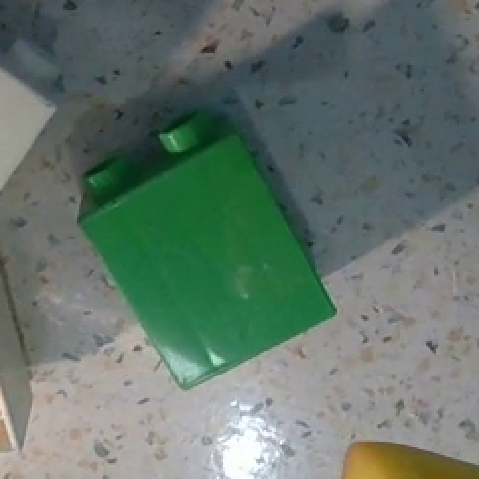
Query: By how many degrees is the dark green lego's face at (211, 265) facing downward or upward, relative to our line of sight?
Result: 21 degrees downward
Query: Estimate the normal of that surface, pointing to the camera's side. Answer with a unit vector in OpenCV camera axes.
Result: [0.13, 0.33, -0.94]
